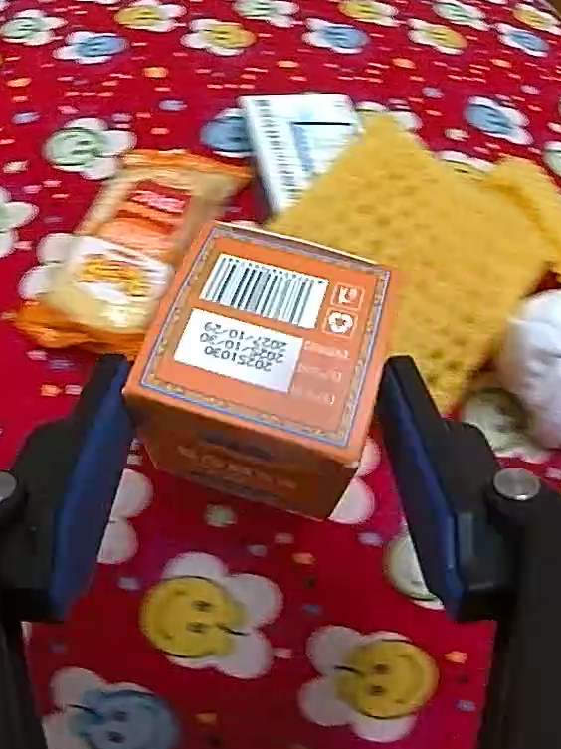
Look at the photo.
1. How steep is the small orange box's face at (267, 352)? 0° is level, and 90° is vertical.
3 degrees
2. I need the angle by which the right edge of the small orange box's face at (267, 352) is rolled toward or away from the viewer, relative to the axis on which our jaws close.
3 degrees away from the viewer
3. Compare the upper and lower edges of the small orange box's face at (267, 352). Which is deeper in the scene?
the upper edge
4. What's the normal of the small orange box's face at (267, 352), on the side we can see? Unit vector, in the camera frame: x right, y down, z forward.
[0.09, -0.45, -0.89]
